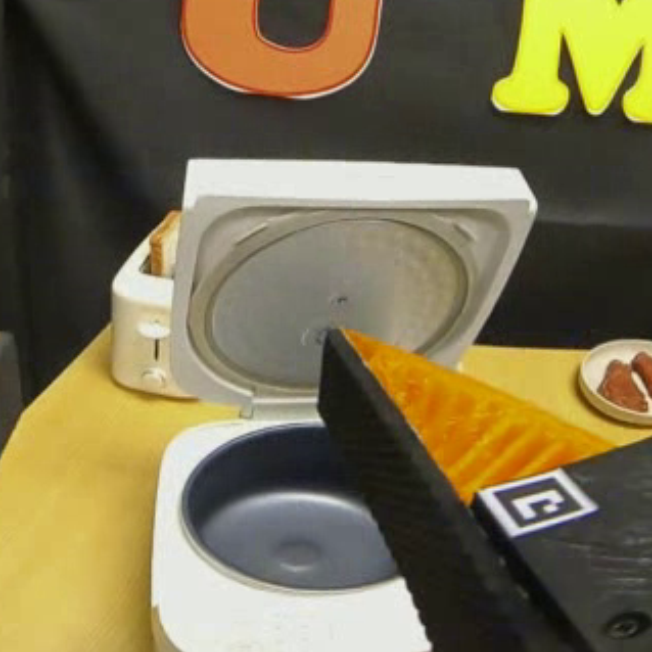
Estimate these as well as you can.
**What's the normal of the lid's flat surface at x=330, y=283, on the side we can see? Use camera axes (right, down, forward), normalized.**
(0.17, 0.79, -0.59)

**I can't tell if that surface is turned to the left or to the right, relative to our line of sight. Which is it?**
right

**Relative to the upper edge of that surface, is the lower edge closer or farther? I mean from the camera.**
farther

